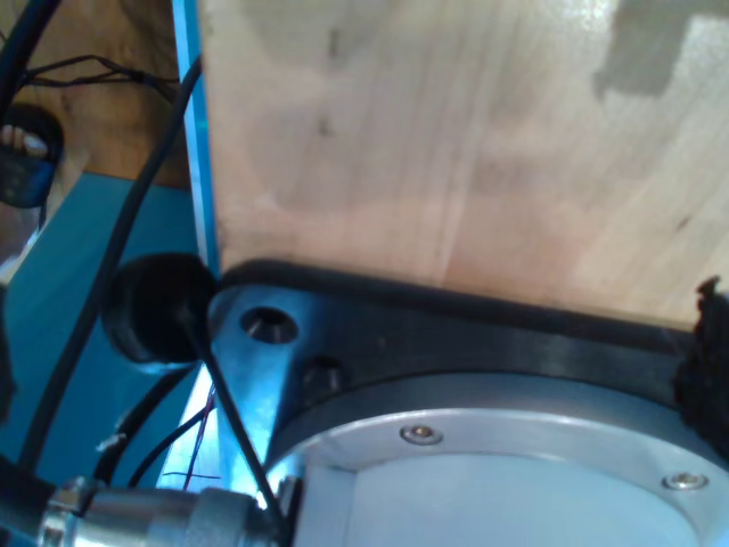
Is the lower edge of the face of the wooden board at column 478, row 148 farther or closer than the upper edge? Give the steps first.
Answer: Normal (right, down, forward): x=-0.13, y=0.70, z=-0.70
Result: farther
